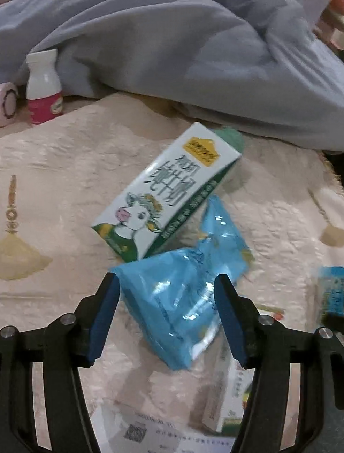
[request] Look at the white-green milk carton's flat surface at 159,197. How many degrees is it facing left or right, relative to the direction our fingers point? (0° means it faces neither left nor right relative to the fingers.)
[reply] left by 2 degrees
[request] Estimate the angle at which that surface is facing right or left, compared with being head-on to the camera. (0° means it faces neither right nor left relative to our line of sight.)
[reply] left by 3 degrees
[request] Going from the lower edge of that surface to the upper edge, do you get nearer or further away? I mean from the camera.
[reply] further away
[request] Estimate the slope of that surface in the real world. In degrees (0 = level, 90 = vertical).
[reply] 28 degrees
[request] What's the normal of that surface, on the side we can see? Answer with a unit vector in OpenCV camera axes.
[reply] x=0.01, y=-0.15, z=-0.99
